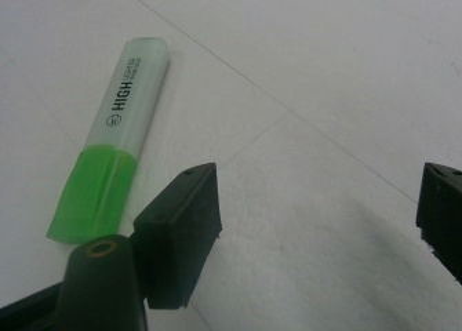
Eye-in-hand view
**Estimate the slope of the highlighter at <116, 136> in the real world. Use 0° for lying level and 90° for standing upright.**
1°

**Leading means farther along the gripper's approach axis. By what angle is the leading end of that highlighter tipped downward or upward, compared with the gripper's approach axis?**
Upward by 42°

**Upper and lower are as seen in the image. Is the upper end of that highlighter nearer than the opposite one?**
No

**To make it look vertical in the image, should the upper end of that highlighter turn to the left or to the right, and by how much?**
Turn it to the left by 20°

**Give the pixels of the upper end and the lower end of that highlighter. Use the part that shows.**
<154, 35> and <77, 244>

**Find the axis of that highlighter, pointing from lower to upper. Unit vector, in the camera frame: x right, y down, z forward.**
x=0.10, y=-0.86, z=0.49

